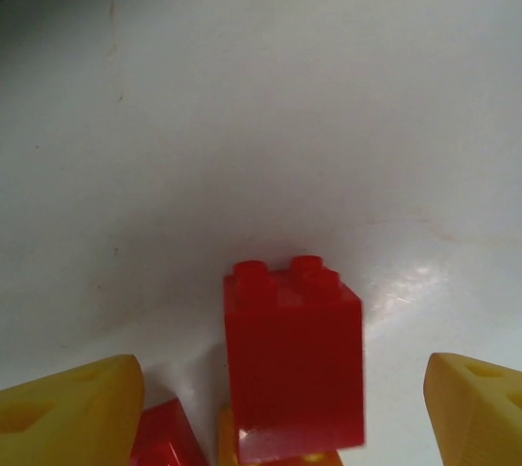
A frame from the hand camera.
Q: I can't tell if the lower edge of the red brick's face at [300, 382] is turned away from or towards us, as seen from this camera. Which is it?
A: away
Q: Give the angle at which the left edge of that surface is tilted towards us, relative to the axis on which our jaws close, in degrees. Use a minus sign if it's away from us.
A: 8
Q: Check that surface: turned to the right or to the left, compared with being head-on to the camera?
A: right
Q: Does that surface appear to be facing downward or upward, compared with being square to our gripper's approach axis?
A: up
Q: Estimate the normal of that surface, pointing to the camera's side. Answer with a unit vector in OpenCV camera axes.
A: (0.09, 0.17, -0.98)
